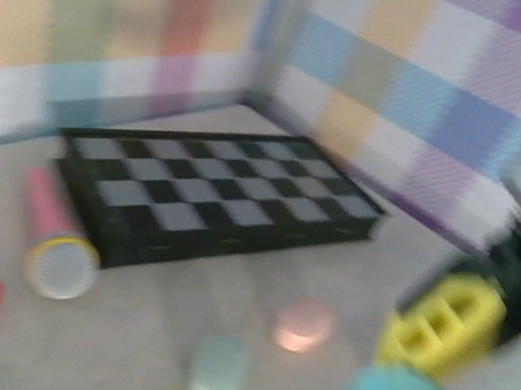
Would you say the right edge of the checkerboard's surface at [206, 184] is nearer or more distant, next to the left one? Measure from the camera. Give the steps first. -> Normal (right, down, forward): x=0.34, y=-0.80, z=-0.49
Result: More distant.
